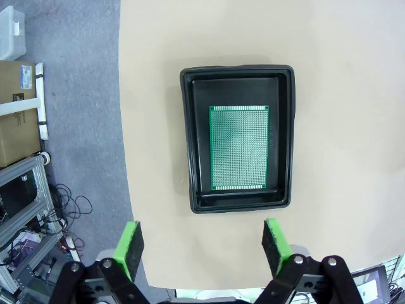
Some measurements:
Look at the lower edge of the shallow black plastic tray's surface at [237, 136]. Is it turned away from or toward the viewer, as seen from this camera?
away
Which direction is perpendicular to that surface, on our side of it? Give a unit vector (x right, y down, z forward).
[-0.03, 0.28, -0.96]
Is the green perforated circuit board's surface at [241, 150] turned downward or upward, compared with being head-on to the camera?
down
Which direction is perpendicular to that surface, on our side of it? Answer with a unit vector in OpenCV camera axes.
[-0.04, 0.28, -0.96]
